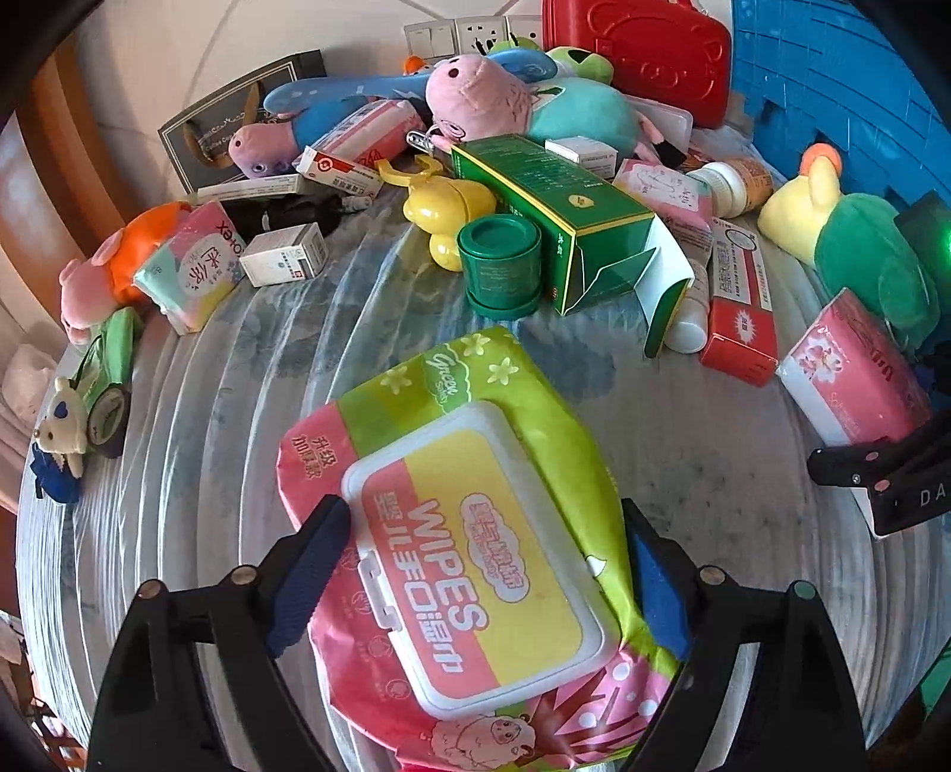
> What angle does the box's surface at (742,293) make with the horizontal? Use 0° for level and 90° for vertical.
2°
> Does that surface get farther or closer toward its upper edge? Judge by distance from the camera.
farther
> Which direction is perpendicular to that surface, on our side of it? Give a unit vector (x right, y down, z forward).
x=-0.10, y=-0.54, z=-0.83
